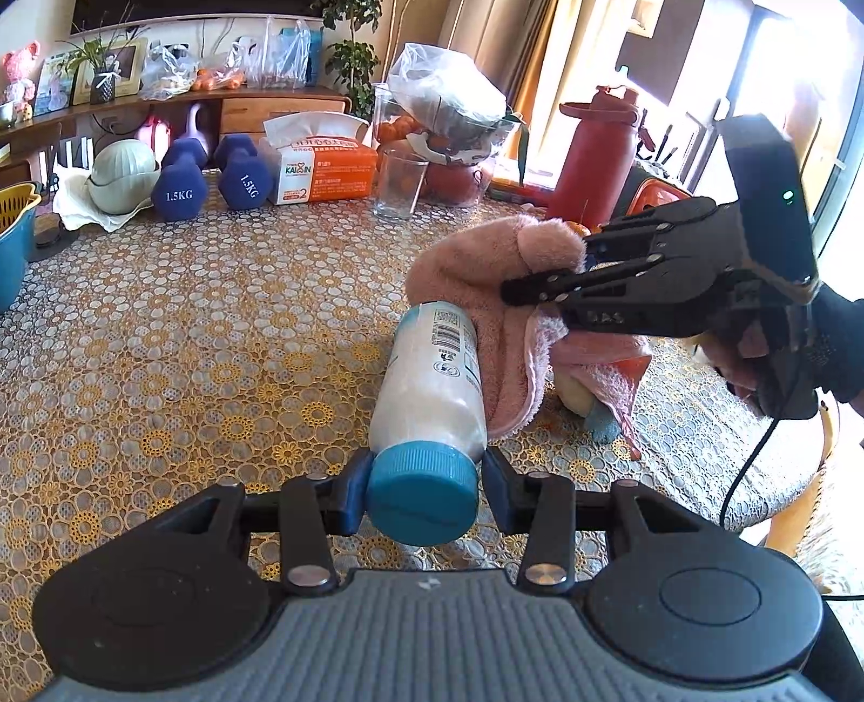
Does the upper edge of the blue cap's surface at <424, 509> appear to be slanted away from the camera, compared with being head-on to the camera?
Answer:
no
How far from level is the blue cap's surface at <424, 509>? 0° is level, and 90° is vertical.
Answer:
69°
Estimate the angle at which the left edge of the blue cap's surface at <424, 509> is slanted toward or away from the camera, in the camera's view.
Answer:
away by 2°
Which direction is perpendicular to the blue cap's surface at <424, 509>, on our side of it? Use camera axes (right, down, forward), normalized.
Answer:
(0.00, 0.32, -0.95)
